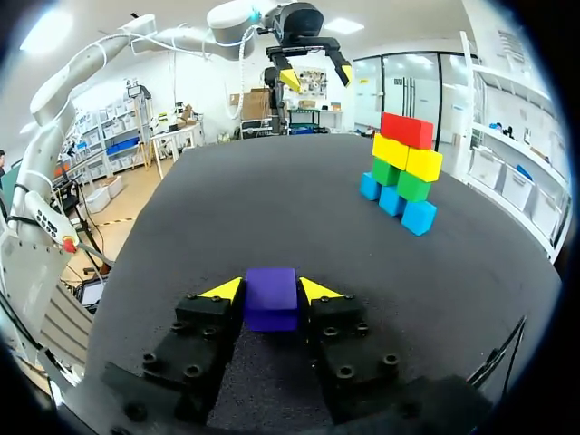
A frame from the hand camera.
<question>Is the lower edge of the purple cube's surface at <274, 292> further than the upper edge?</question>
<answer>no</answer>
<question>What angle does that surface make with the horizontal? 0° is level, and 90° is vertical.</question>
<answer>1 deg</answer>
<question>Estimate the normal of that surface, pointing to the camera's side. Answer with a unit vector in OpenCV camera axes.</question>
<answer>[0.02, -0.83, -0.56]</answer>
